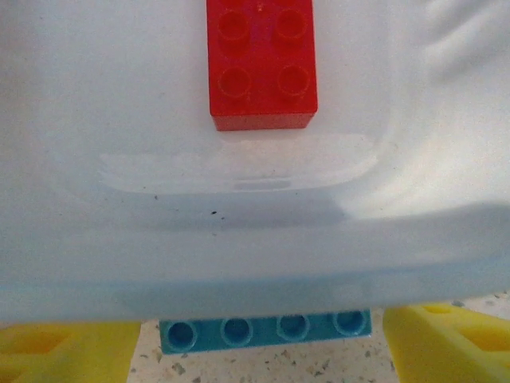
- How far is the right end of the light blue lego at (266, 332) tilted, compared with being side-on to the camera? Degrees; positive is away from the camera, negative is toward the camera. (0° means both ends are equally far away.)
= 3
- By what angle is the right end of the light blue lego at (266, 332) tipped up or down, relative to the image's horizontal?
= 5° up
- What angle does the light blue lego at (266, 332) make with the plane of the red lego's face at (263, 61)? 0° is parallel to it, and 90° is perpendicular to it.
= 3°
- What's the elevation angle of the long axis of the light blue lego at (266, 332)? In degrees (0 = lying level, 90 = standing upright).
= 3°
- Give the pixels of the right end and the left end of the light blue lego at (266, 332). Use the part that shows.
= (372, 323) and (159, 341)
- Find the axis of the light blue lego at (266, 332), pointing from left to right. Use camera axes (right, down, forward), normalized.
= [1.00, -0.06, 0.05]
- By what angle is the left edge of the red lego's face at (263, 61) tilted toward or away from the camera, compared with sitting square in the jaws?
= 1° toward the camera
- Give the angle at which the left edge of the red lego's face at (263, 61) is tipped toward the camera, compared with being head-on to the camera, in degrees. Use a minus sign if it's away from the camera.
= 1
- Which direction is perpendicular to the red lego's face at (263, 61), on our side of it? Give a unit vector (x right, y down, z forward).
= [0.00, -0.01, -1.00]
